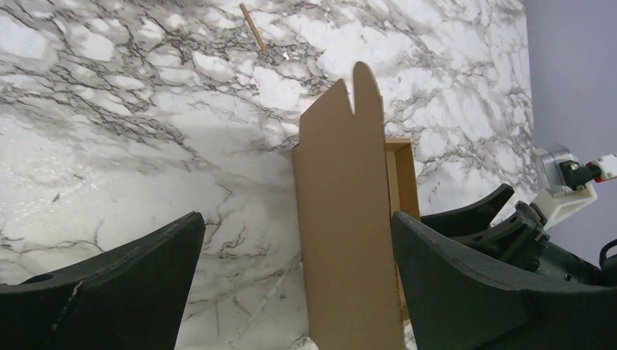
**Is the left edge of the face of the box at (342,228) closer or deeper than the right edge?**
deeper

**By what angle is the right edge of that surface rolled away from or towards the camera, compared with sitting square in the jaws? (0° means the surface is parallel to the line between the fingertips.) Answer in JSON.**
{"direction": "towards", "degrees": 71}

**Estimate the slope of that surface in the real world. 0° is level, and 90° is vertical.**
74 degrees

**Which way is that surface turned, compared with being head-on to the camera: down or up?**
down

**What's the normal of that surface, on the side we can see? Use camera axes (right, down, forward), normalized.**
(-0.95, 0.08, -0.32)

